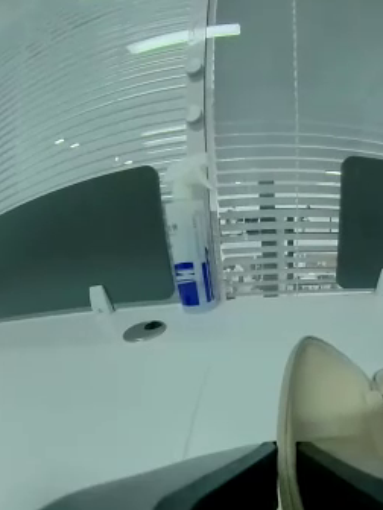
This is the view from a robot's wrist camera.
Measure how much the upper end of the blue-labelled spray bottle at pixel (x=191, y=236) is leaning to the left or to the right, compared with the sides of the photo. 3 degrees left
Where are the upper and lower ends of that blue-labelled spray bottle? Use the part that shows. (x=188, y=153) and (x=198, y=312)
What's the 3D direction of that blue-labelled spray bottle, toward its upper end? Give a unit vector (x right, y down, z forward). [-0.07, -1.00, -0.04]
